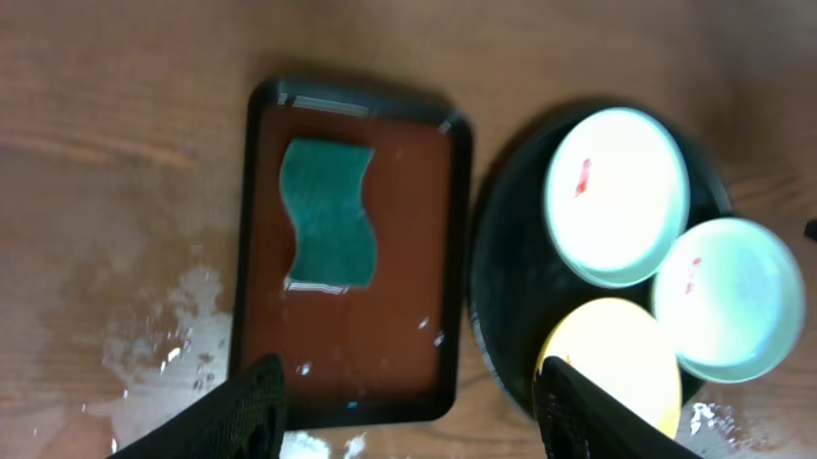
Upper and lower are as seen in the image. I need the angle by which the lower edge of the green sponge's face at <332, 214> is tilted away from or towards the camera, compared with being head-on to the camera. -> 2° towards
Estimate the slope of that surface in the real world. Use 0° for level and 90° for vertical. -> 2°
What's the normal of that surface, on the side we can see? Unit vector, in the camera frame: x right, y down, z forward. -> x=0.28, y=-0.01, z=-0.96
